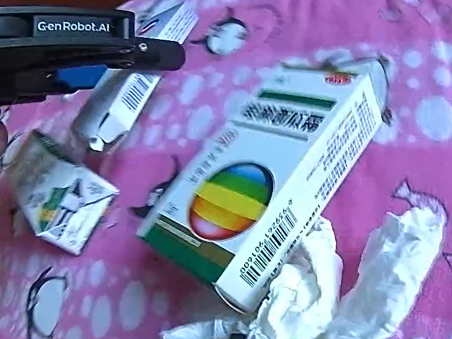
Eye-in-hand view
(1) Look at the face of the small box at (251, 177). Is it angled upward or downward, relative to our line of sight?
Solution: up
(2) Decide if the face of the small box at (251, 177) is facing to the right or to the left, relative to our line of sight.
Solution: left
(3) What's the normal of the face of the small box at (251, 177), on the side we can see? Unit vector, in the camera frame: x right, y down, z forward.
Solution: [-0.44, -0.65, -0.62]
